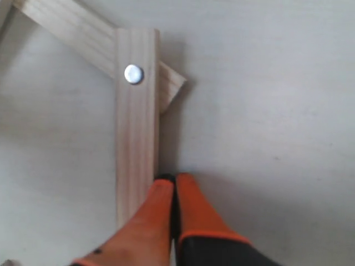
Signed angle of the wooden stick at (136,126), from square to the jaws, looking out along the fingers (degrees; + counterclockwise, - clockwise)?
-3

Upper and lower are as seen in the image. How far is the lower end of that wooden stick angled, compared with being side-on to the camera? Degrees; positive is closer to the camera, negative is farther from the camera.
-13

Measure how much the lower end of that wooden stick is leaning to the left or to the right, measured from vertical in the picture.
3° to the left

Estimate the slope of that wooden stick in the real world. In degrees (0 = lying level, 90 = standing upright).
2°

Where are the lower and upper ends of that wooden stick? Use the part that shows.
(131,227) and (141,28)

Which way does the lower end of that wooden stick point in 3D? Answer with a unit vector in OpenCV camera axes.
[-0.08, 0.97, 0.22]

